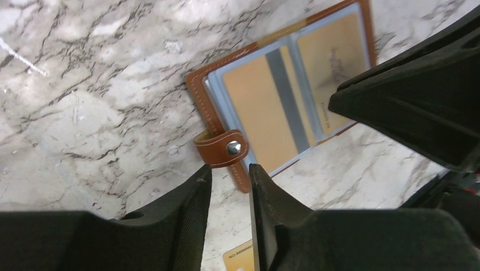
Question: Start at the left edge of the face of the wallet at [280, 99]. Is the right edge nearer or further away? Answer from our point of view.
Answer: further away

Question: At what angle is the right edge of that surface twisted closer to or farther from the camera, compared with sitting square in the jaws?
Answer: farther by 24°

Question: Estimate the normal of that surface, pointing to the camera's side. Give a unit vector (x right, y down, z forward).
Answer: [0.40, 0.22, -0.89]

